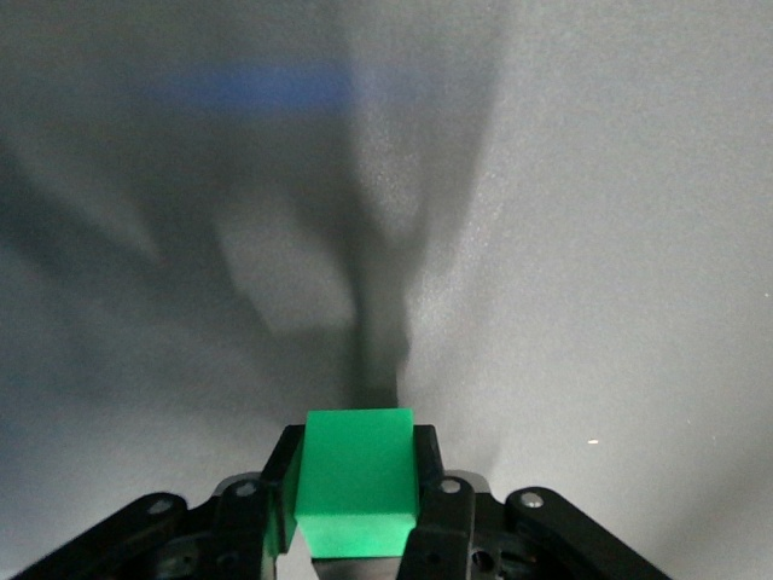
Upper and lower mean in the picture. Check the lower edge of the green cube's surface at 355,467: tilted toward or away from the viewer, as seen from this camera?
toward
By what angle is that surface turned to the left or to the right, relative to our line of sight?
left by 8°
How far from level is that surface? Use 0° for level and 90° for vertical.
89°
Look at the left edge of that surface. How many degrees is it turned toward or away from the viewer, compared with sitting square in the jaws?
away by 3°
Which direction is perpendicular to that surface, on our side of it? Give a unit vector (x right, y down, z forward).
(-0.07, -0.76, -0.65)
